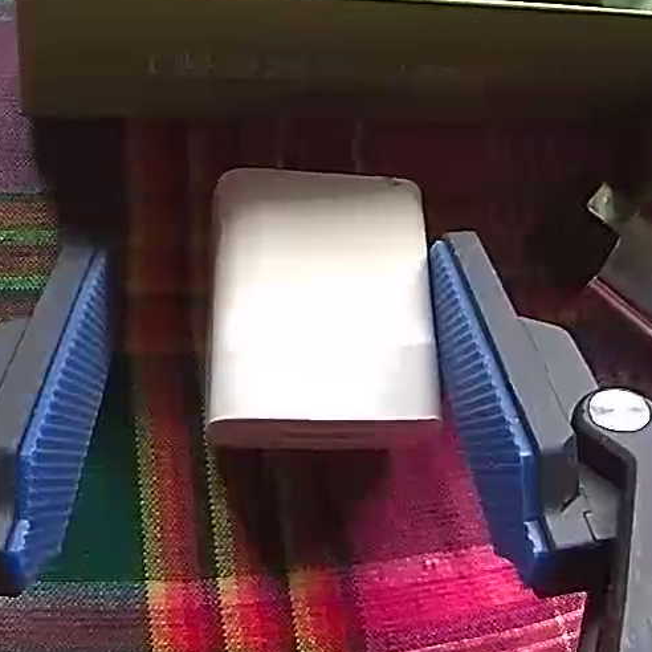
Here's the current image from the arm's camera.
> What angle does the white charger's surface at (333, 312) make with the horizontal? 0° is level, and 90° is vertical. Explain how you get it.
Normal (right, down, forward): x=0.18, y=-0.32, z=-0.93
Up: x=0.24, y=-0.33, z=-0.91
Result: 3 degrees
